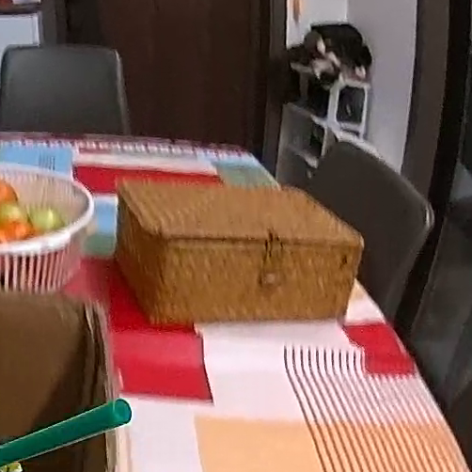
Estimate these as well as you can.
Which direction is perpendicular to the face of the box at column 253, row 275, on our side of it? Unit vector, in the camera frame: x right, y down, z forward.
[0.41, 0.37, -0.83]
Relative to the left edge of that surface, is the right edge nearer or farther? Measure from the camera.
farther
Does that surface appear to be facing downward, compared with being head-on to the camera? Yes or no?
yes
